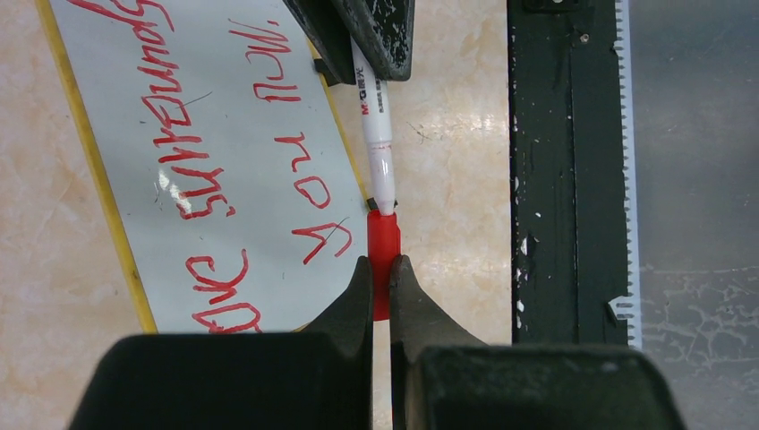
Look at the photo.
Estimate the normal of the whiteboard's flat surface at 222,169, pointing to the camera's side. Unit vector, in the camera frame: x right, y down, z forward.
(0.72, -0.29, -0.63)
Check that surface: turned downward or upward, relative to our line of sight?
upward
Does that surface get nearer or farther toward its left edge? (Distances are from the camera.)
nearer
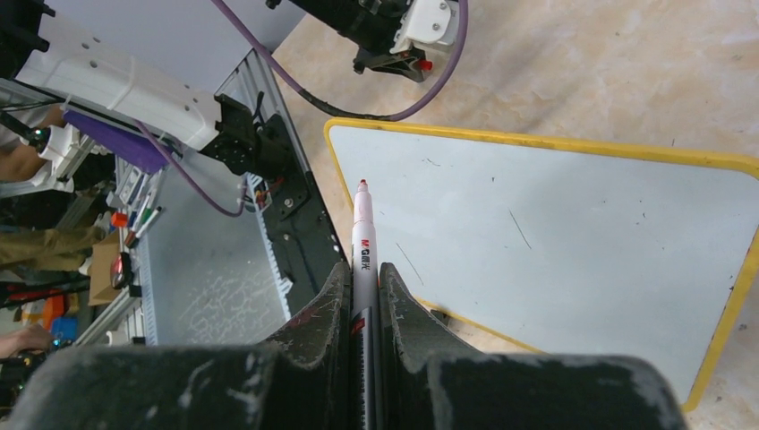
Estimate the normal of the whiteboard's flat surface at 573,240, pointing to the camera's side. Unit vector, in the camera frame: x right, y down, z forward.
(-0.61, 0.59, -0.53)
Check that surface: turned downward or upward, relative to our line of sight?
downward
